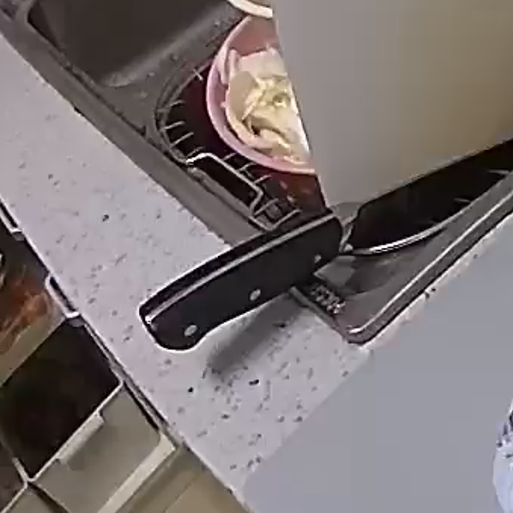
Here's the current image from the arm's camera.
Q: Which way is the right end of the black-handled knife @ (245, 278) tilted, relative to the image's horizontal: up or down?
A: up
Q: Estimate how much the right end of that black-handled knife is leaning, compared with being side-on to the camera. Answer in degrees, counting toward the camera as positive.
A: -21
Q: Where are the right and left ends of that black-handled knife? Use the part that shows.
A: (346, 226) and (146, 332)
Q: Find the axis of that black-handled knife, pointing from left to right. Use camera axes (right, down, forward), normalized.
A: x=0.84, y=-0.39, z=0.37
